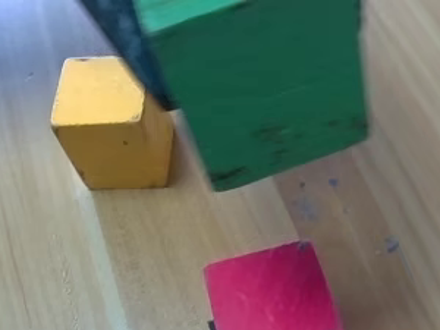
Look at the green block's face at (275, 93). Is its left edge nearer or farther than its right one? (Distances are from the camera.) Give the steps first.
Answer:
Normal (right, down, forward): (0.18, 0.67, -0.72)
Result: Nearer
